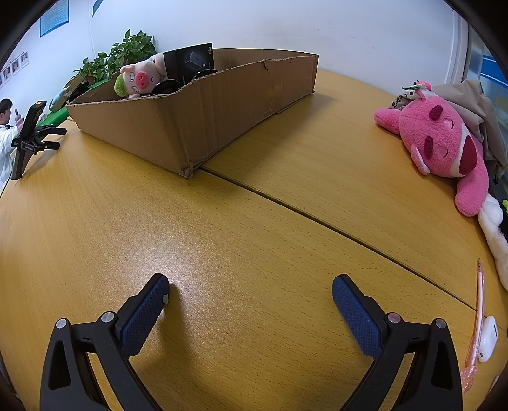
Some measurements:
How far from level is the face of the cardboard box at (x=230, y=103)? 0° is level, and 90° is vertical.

87 degrees

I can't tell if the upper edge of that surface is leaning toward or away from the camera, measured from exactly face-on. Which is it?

toward

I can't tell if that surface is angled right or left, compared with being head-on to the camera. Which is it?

right

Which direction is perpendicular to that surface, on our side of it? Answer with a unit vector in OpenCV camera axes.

(0.82, 0.47, -0.32)

